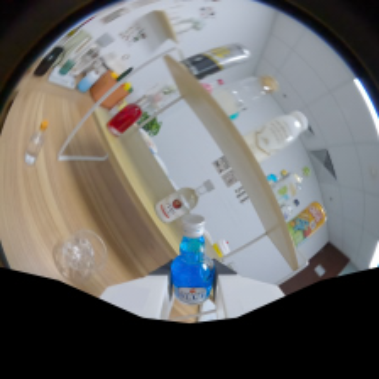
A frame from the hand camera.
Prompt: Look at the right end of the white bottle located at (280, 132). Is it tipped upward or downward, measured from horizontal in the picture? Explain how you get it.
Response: Ends: right (305, 117); left (252, 150)
Result: Up.

